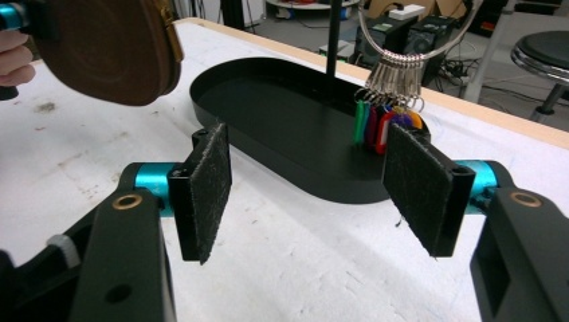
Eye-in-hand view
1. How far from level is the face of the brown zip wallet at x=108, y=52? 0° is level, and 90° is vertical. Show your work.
Normal (right, down, forward): (-0.28, 0.56, -0.78)
Up: (-0.02, -0.74, -0.67)
Result: 84 degrees.
